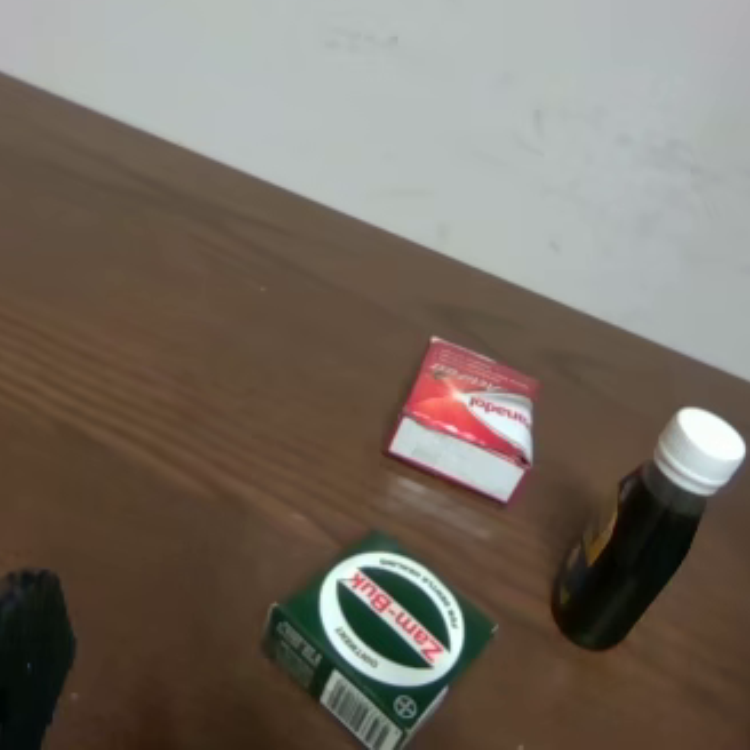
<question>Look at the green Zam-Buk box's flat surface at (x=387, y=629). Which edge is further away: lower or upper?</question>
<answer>Upper</answer>
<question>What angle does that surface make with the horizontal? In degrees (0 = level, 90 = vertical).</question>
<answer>1 degree</answer>
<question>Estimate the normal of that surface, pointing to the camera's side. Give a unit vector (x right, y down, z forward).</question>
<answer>(0.29, -0.78, -0.56)</answer>
